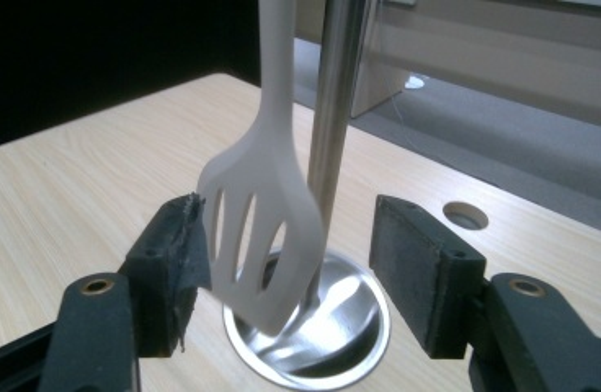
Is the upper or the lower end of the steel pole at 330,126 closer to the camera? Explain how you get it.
Ends: upper 343,0; lower 318,238
Axis, lower to upper (right, down, forward): x=0.05, y=-0.81, z=-0.58
Result: The upper end.

